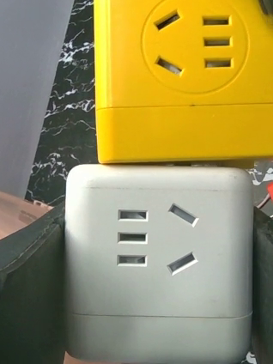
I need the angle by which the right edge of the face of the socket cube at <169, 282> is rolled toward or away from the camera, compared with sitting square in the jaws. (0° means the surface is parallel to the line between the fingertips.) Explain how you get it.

Normal (right, down, forward): (-0.10, 0.00, -0.99)
Line between the fingertips: (1.00, 0.00, -0.07)
Result: 2 degrees toward

